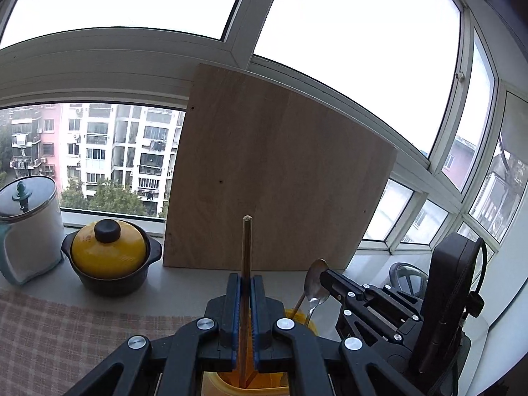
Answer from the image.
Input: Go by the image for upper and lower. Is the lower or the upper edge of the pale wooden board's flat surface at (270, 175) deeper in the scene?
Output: the lower edge
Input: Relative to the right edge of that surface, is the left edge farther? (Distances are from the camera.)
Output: nope
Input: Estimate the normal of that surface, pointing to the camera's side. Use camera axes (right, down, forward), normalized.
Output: x=0.35, y=0.38, z=-0.86
